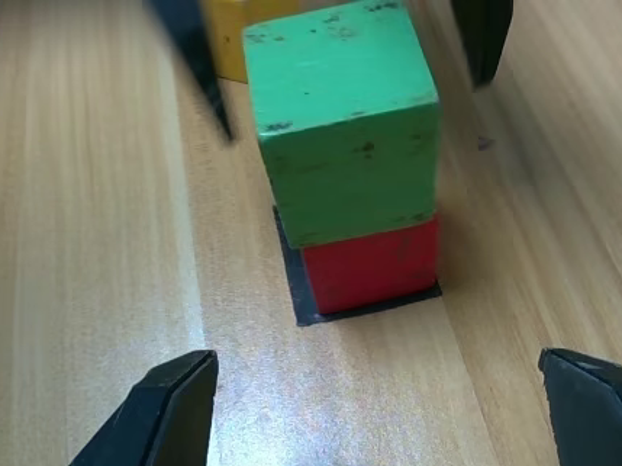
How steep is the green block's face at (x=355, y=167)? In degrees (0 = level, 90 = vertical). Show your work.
Normal (right, down, forward): (0.14, 0.74, -0.66)
Up: (-0.14, -0.62, -0.77)
Result: 88 degrees
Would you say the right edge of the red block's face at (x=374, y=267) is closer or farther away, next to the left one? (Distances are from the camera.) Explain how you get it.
Normal (right, down, forward): (0.19, 0.72, -0.67)
Result: farther away
